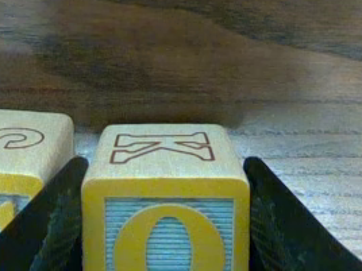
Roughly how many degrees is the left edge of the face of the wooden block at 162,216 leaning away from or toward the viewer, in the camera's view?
1 deg toward the viewer
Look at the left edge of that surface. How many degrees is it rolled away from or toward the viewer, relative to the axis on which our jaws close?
1 deg toward the viewer
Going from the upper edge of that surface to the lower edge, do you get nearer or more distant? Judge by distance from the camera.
more distant
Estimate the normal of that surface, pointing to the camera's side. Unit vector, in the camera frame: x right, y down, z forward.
x=0.06, y=0.33, z=-0.94
